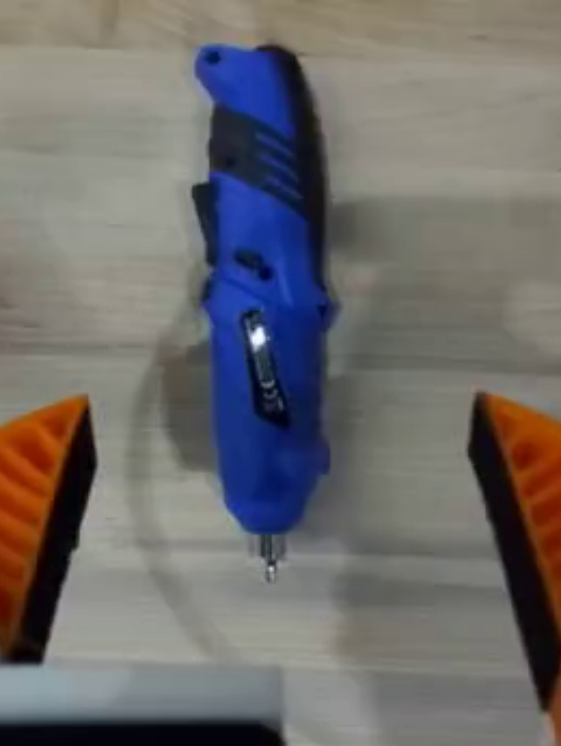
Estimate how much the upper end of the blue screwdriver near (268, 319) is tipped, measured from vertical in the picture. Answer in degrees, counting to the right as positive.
-1
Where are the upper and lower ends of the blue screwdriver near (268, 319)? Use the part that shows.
(263, 44) and (273, 581)
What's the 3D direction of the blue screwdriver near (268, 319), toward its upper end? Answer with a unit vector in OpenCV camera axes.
(-0.02, -1.00, -0.04)
